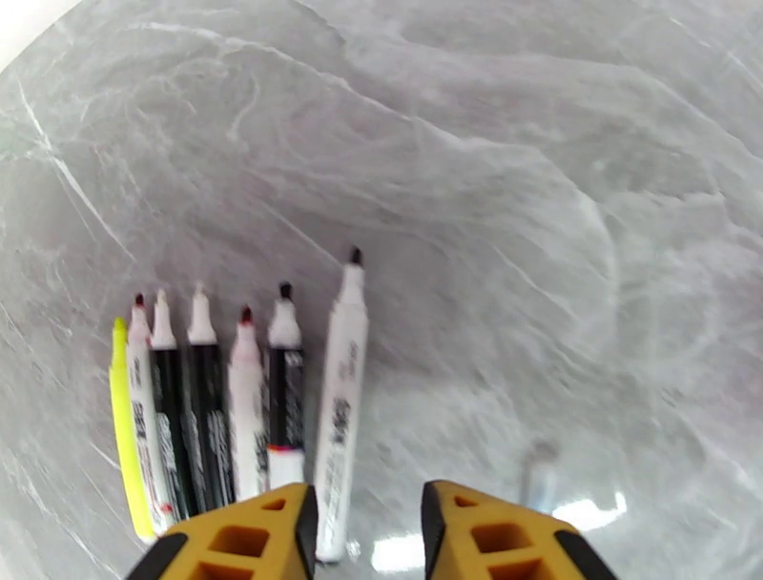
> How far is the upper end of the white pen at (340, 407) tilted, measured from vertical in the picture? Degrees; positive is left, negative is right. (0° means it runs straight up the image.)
-4
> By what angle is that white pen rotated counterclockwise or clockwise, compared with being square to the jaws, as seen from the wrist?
5 degrees clockwise
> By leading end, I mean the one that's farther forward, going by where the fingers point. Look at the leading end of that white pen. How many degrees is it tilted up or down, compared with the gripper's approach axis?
57 degrees up
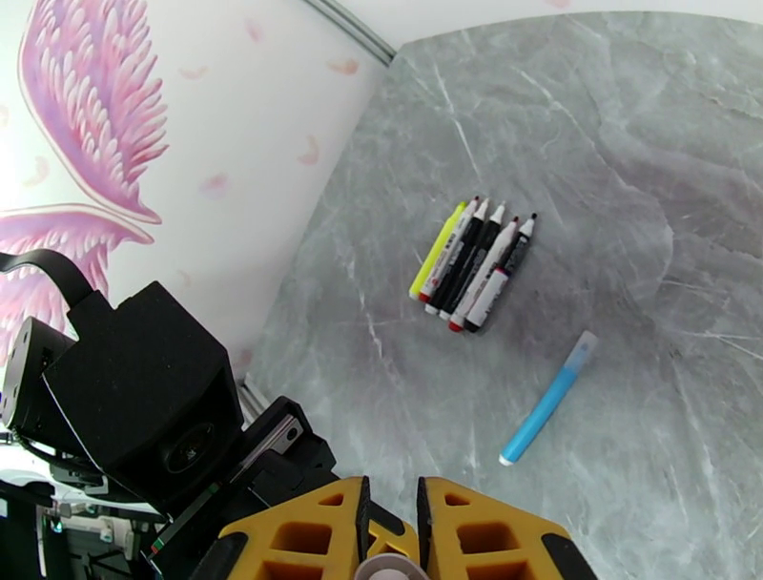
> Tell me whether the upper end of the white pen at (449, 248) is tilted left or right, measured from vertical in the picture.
Right
